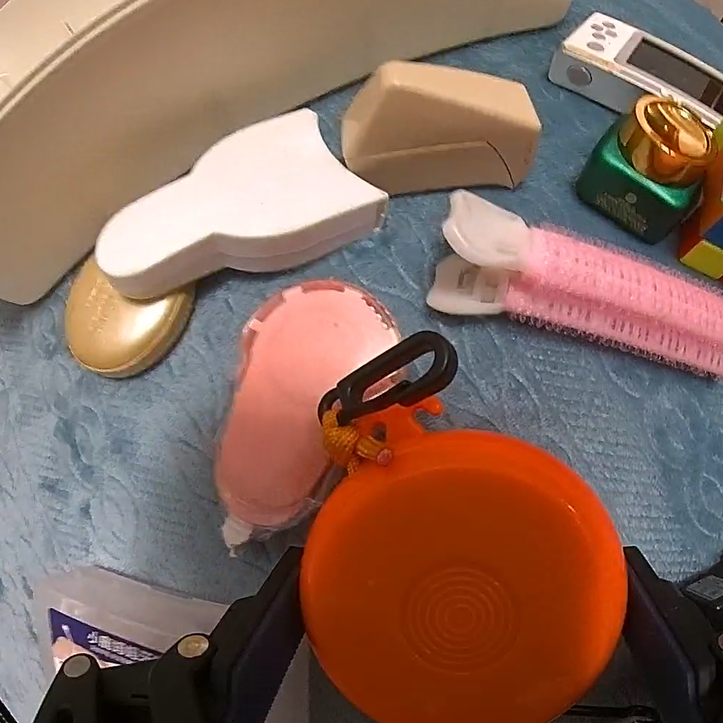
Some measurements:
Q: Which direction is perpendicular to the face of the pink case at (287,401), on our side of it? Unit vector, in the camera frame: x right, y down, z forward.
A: [-0.08, -0.22, -0.97]
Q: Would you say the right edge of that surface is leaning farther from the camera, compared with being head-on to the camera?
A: No.
